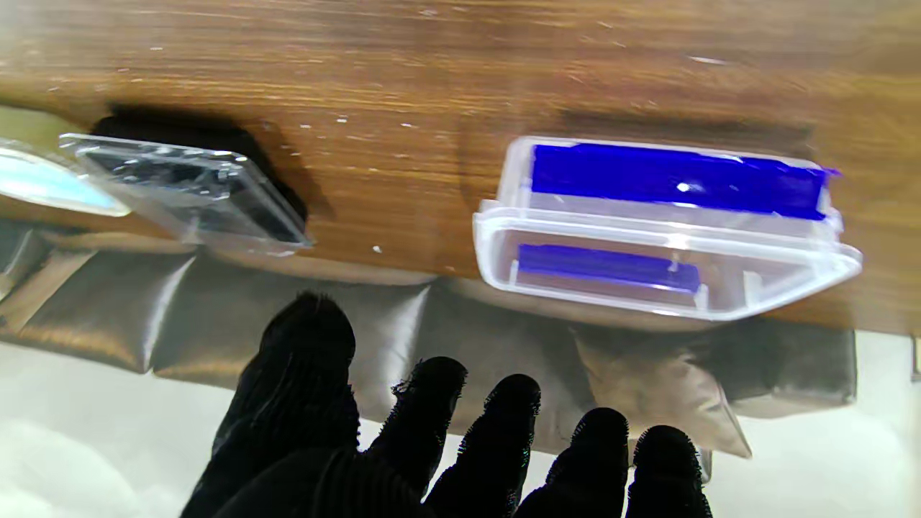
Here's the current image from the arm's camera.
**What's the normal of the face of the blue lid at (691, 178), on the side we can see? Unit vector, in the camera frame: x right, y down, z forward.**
x=-0.15, y=-0.14, z=-0.98

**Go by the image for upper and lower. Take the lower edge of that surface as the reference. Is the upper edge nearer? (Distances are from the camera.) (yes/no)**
no

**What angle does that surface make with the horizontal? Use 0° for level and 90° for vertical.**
77 degrees

